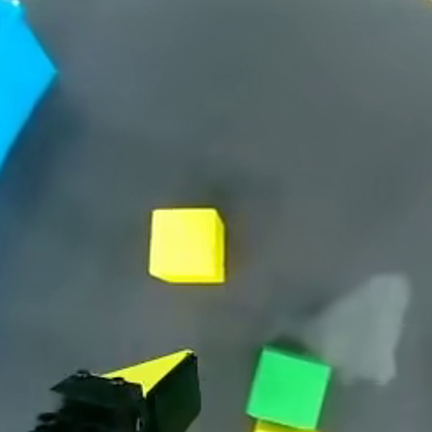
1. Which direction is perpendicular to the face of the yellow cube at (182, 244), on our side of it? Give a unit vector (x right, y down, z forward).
[-0.14, -0.25, -0.96]
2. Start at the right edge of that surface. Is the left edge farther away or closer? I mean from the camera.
Farther away
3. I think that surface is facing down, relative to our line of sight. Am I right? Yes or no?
No
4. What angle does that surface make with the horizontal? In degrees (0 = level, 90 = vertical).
2°
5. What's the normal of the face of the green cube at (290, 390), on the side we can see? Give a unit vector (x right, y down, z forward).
[-0.13, -0.34, -0.93]
